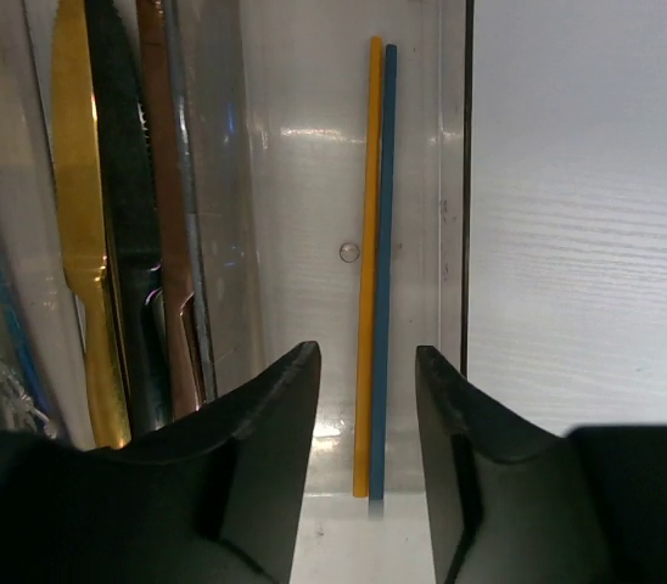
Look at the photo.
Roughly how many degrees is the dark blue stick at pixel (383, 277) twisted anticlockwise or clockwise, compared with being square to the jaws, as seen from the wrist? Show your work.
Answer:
Ends: upper (391, 45); lower (376, 499)
Axis, lower to upper (right, down, forward): [0.01, -0.98, -0.20]
Fingers: [0.07, -0.76, 0.64]
Result: 2° clockwise
